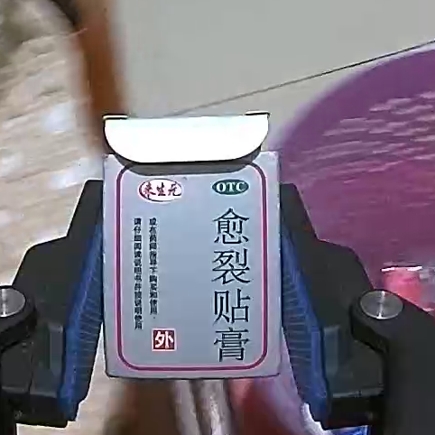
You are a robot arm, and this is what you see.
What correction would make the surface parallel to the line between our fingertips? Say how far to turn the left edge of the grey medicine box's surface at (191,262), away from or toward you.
Turn it 1 degree toward me.
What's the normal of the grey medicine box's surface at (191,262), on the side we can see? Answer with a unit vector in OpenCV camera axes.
x=0.03, y=-0.18, z=-0.98
